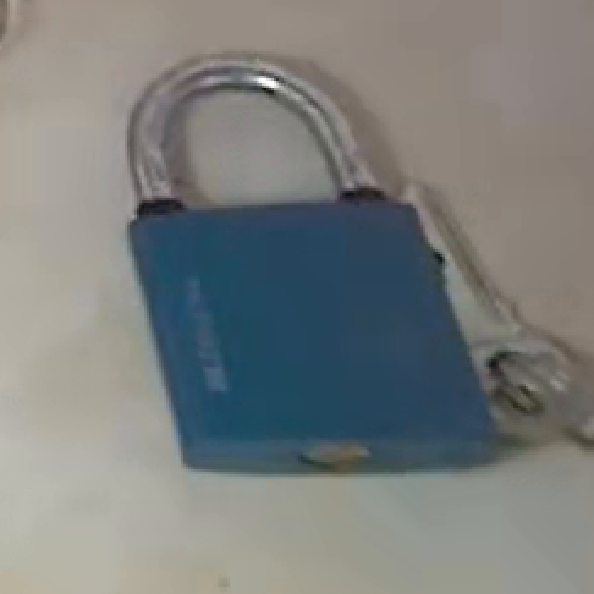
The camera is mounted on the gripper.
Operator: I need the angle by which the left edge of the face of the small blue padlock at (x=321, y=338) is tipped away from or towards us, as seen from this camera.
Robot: 4 deg towards
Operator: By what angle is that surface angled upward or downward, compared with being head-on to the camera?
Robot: 22 deg up
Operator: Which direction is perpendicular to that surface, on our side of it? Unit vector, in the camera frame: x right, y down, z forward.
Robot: x=0.06, y=-0.39, z=-0.92
